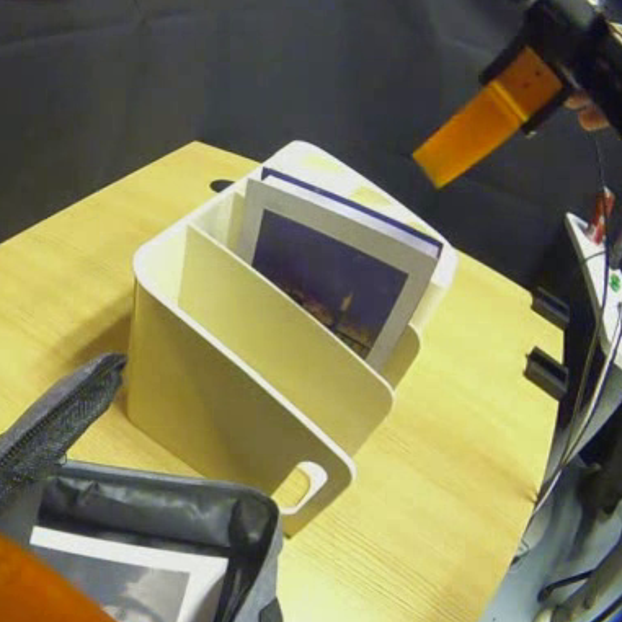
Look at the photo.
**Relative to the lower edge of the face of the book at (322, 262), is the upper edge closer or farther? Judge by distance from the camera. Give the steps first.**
Normal (right, down, forward): x=-0.36, y=0.43, z=-0.83
Result: closer

